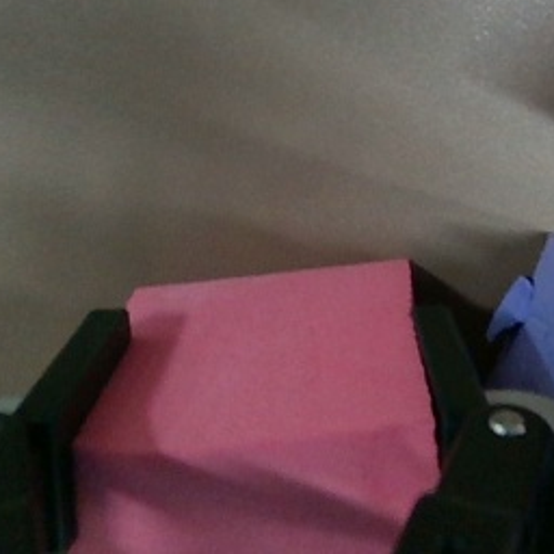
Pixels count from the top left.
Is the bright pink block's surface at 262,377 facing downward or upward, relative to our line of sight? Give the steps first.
Normal (right, down, forward): [-0.12, -0.89, -0.45]
Result: upward
